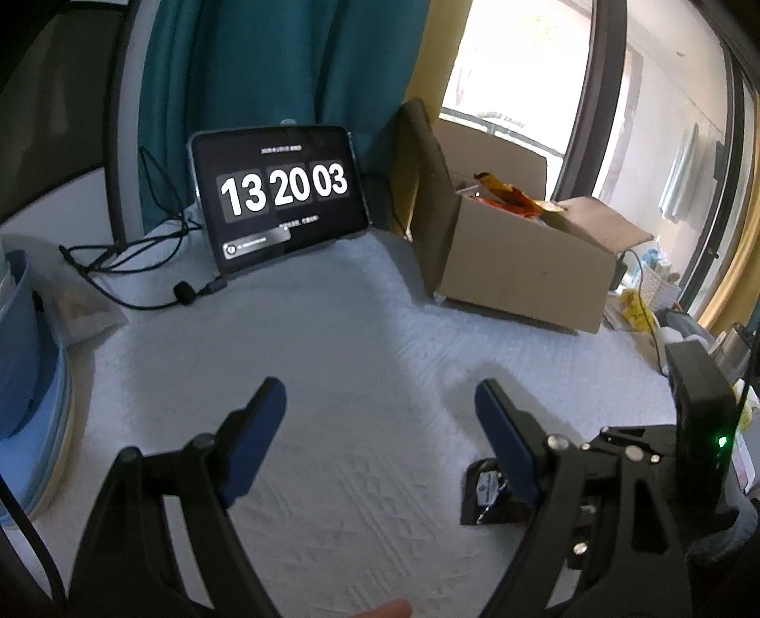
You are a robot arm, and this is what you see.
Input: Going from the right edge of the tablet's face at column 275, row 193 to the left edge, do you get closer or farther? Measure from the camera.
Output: closer
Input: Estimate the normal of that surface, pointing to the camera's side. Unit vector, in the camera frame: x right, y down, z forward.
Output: (0.72, 0.06, -0.69)
